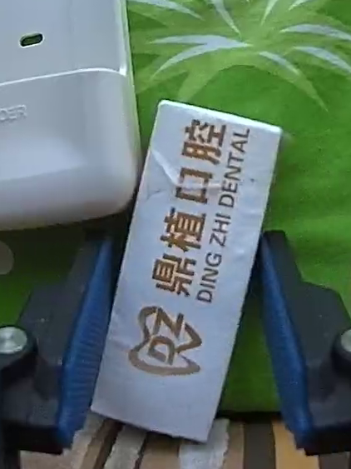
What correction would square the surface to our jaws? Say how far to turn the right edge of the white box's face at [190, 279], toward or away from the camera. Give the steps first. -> Normal (right, down, forward): x=-0.12, y=0.05, z=-0.99
Line between the fingertips: x=1.00, y=0.00, z=-0.02
Result: Turn it away from the camera by 6 deg
